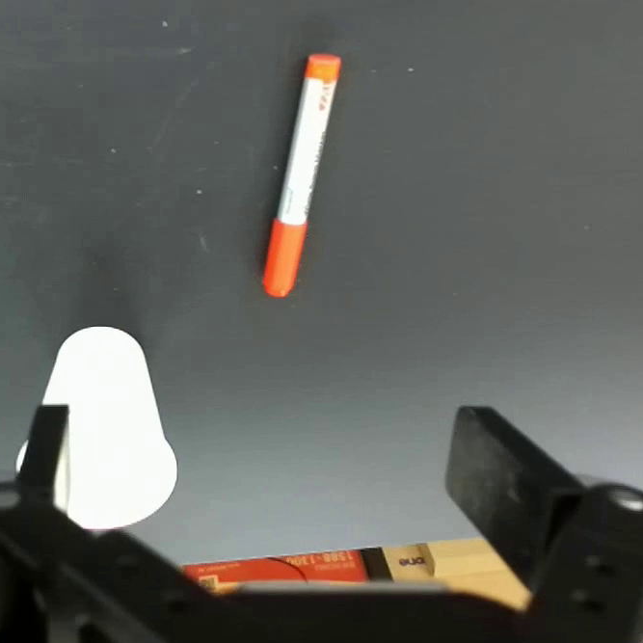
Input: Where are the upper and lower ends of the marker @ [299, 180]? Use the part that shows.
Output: [325, 54] and [275, 296]
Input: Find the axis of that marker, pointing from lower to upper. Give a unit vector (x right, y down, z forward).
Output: x=0.21, y=-0.84, z=-0.50
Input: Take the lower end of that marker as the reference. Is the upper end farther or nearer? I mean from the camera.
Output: Nearer
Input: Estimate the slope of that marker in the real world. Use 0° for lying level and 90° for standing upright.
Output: 0°
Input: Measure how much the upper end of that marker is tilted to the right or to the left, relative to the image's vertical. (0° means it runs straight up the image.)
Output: Right by 12°
